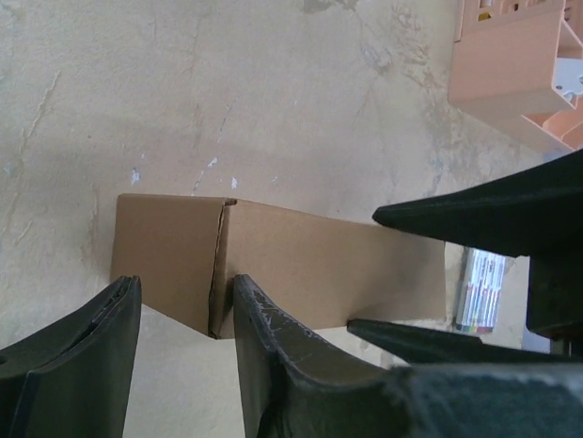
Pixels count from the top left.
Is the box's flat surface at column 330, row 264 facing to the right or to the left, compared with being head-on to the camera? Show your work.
Normal (right, down, forward): [0.74, 0.06, -0.67]
Result: Right
